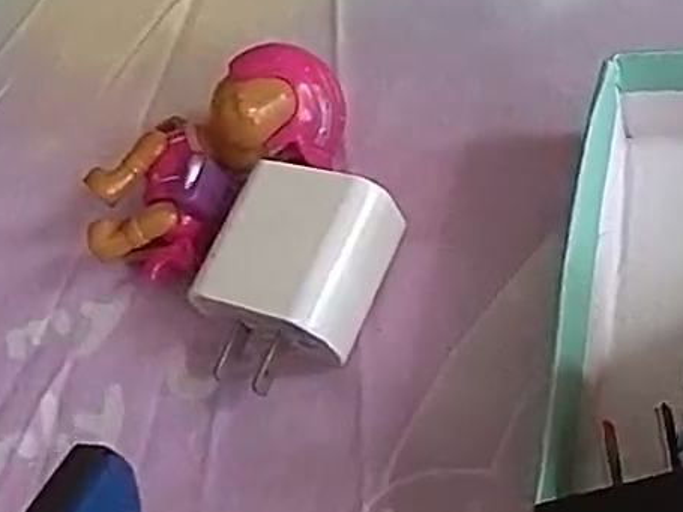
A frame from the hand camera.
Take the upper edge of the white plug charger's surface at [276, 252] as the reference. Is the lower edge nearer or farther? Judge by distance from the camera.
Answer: Nearer
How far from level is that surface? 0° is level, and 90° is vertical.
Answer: 5 degrees
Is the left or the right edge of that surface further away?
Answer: Left
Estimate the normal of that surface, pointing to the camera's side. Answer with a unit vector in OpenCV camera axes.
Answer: x=-0.32, y=-0.48, z=-0.82
